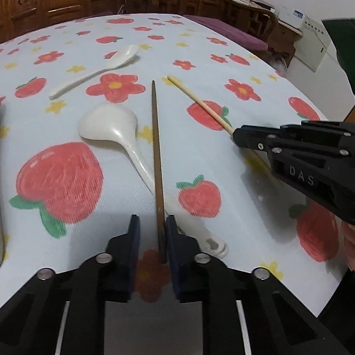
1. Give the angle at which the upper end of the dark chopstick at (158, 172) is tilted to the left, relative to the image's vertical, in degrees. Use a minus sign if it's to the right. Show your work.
Ends: upper (152, 80); lower (163, 263)
Result: 3
